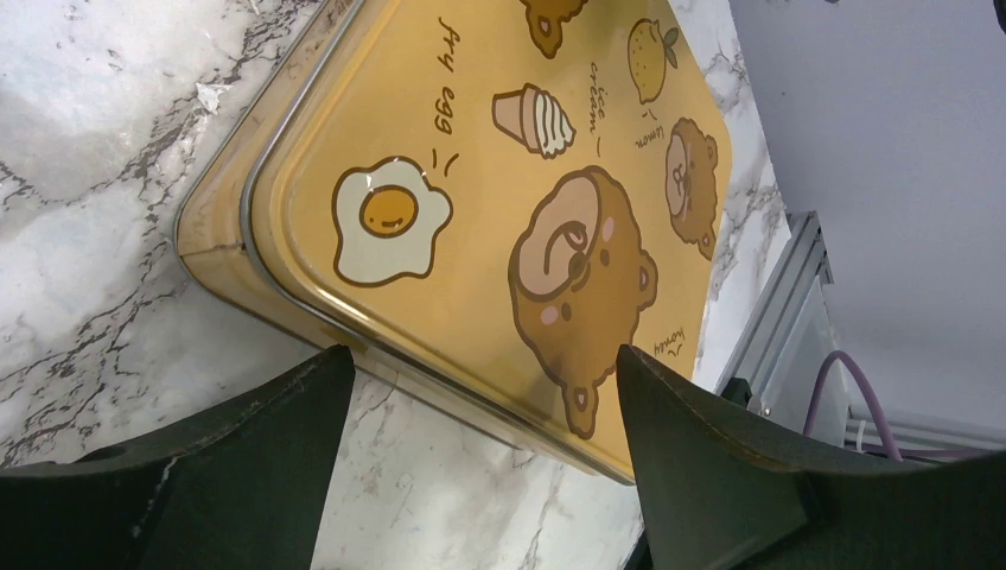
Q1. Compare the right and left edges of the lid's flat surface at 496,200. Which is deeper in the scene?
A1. right

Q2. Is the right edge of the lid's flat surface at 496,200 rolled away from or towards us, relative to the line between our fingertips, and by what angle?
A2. 45 degrees away

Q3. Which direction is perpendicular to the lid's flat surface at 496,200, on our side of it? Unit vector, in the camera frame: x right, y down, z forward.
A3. (0.71, -0.02, -0.70)

